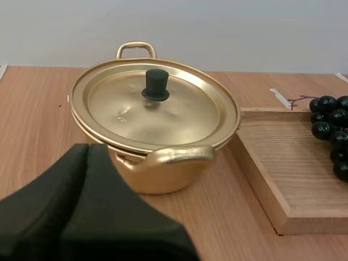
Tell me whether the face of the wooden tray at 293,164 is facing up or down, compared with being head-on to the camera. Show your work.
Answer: Normal (right, down, forward): (0.16, -0.77, -0.62)
Result: up
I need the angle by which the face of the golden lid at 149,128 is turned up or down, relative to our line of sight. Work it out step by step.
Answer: Normal (right, down, forward): (0.16, -0.77, -0.61)
Result: up by 51 degrees
